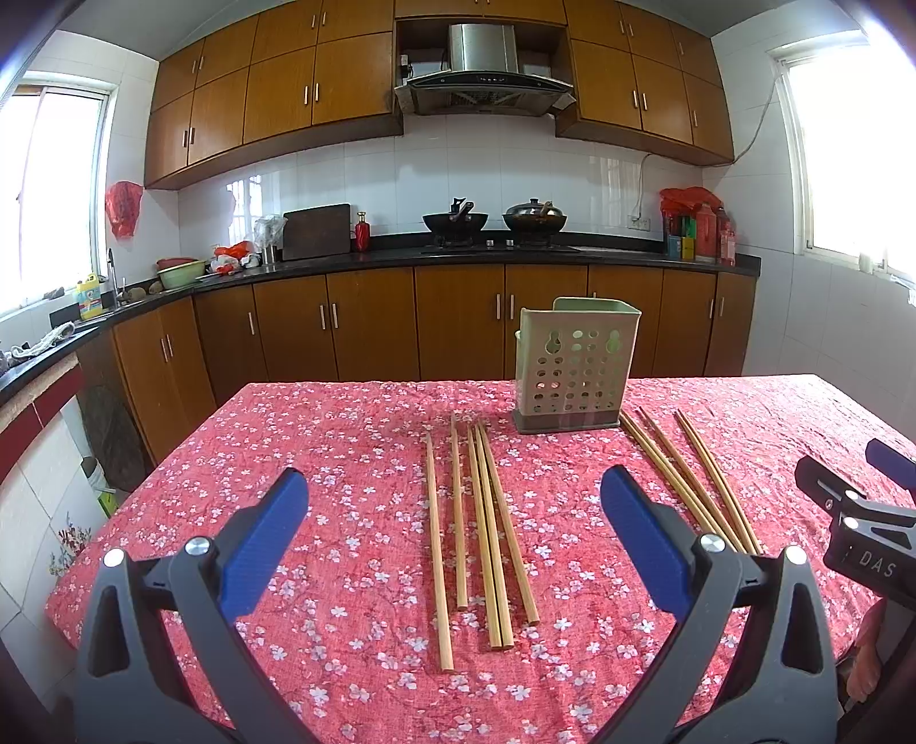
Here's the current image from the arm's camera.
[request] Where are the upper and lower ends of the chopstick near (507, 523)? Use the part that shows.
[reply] (479, 421) and (534, 624)
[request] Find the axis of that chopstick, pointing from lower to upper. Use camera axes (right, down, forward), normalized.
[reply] x=-0.08, y=-0.37, z=0.93
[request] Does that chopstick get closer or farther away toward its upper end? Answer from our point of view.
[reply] Farther away
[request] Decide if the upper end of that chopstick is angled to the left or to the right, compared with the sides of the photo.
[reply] Left
